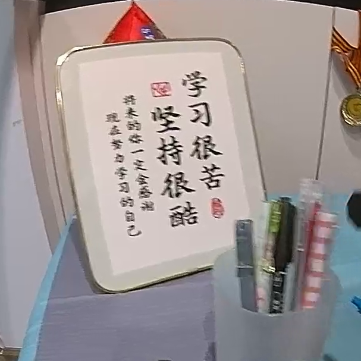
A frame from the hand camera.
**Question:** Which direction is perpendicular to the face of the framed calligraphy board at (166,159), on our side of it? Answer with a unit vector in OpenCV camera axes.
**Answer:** x=0.29, y=-0.10, z=-0.95

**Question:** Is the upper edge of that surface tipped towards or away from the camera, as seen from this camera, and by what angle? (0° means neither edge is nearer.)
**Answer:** 9 deg away from the camera

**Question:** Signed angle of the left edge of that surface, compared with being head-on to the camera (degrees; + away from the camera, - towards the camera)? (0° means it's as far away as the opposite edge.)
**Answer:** -15

